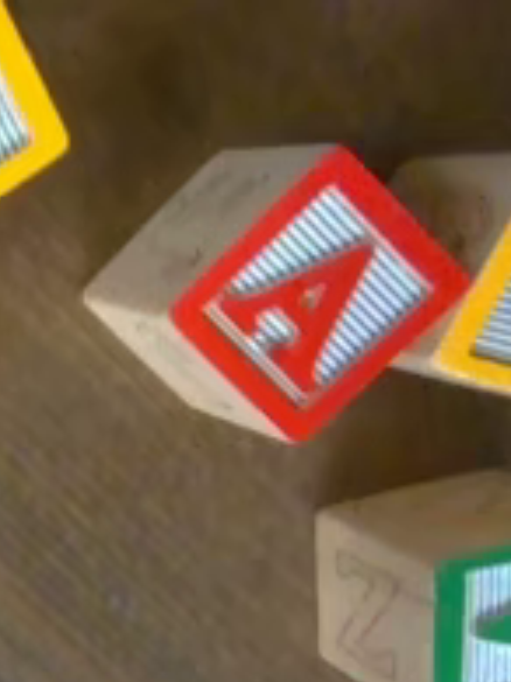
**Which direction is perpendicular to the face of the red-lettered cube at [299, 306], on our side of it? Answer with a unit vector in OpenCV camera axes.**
(0.45, 0.14, -0.88)

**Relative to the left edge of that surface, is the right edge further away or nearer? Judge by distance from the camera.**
further away

